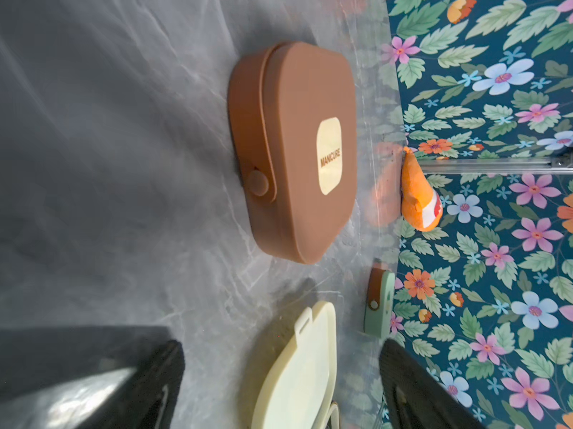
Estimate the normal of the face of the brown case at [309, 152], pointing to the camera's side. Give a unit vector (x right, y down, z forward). (0.84, 0.08, -0.53)
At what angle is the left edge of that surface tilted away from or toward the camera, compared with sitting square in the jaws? 58 deg toward the camera
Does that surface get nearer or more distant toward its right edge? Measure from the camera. More distant
